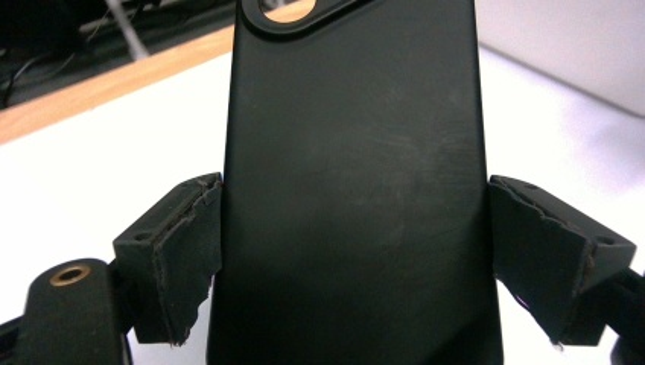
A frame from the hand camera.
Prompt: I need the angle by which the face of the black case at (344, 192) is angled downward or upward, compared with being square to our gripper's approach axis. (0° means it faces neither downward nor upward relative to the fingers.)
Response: up by 26 degrees

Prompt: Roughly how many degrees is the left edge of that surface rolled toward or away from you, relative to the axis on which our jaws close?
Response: away by 5 degrees

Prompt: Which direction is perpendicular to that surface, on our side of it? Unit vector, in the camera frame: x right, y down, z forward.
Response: [-0.08, -0.15, -0.99]

